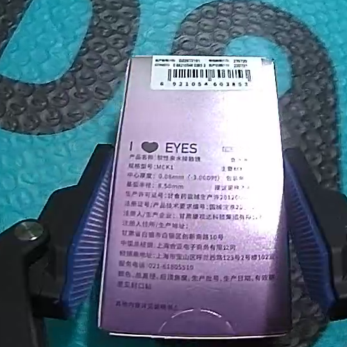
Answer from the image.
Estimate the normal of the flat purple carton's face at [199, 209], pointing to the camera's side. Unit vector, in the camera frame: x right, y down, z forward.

[0.00, -0.31, -0.95]

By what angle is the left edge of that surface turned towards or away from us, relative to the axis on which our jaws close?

towards us by 2°

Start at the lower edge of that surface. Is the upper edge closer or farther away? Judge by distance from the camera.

farther away

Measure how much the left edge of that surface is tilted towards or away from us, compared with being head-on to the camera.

towards us by 4°

